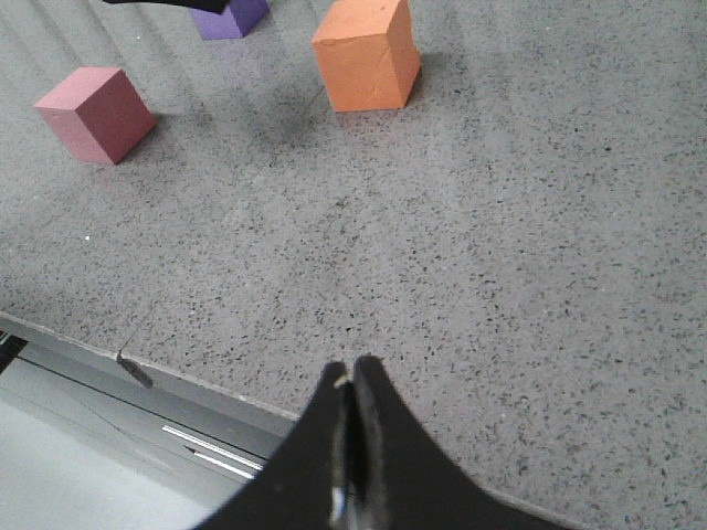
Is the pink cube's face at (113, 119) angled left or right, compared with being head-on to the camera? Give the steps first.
Normal (right, down, forward): (0.85, 0.22, -0.47)
Result: Right.
